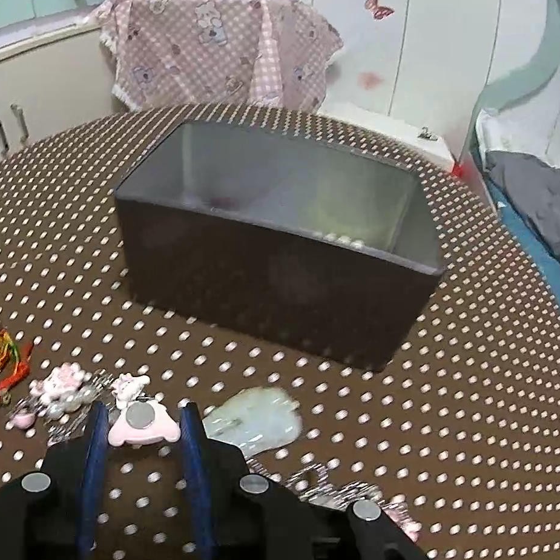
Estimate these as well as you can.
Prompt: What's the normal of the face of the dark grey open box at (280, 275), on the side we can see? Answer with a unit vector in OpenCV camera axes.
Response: x=-0.19, y=0.65, z=-0.73

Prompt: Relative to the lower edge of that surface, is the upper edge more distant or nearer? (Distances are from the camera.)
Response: Nearer.

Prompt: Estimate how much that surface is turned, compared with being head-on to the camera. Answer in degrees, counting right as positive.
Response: -14

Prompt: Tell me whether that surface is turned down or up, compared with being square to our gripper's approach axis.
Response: Down.

